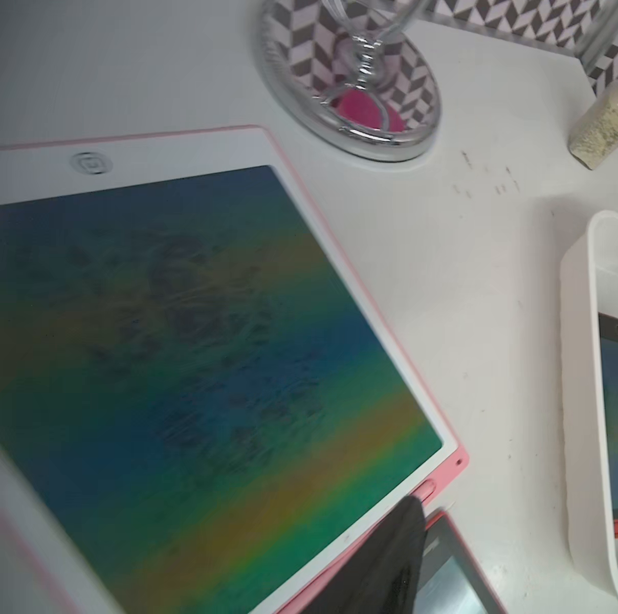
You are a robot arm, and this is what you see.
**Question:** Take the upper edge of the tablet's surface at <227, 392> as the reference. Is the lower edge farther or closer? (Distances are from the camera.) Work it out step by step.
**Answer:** Normal (right, down, forward): [0.10, -0.32, -0.94]
Result: Closer.

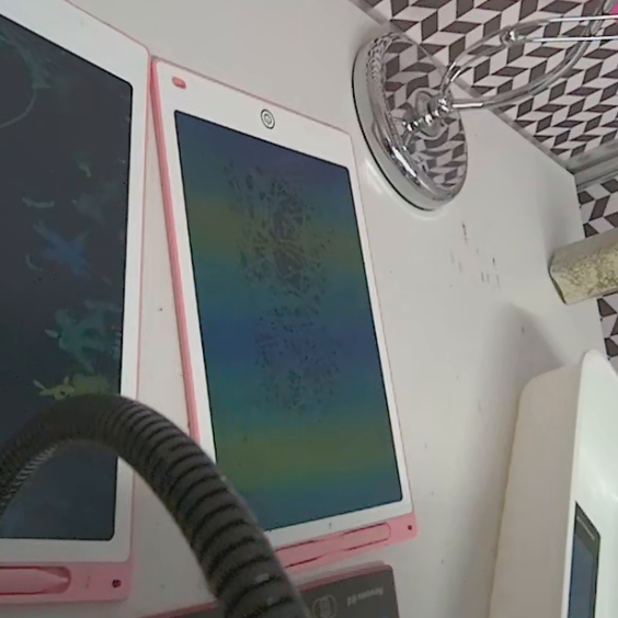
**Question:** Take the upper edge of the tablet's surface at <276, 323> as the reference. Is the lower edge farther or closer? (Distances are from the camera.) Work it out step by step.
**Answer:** Normal (right, down, forward): [0.76, -0.24, -0.61]
Result: Closer.

